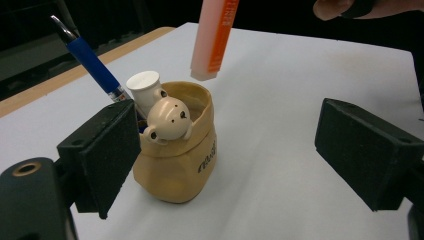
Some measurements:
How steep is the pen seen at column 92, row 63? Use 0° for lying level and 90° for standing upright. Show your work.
Ends: upper column 52, row 15; lower column 124, row 102
Axis, lower to upper (right, down, forward): (-0.41, -0.72, -0.56)
Up: (-0.05, -0.76, -0.65)
Result: 69°.

